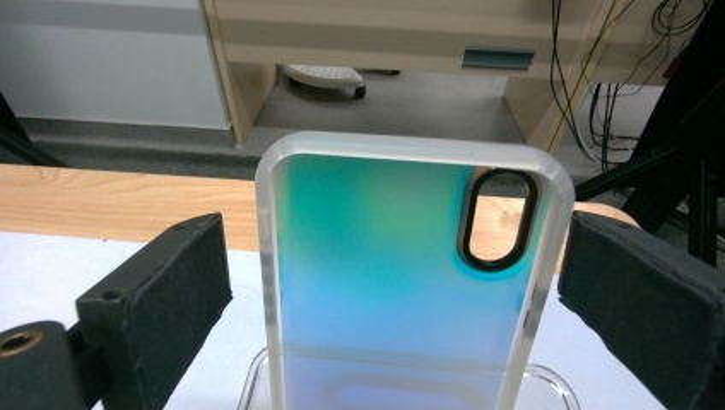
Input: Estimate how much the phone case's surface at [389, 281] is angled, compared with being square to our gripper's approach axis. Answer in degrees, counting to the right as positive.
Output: -2
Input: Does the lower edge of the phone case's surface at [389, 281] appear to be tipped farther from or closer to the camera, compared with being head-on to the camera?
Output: farther from the camera
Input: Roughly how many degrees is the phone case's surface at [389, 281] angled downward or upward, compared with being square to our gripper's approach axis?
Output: 8 degrees downward
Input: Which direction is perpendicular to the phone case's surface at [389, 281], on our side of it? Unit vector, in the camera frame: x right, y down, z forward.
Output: x=-0.04, y=0.44, z=-0.90
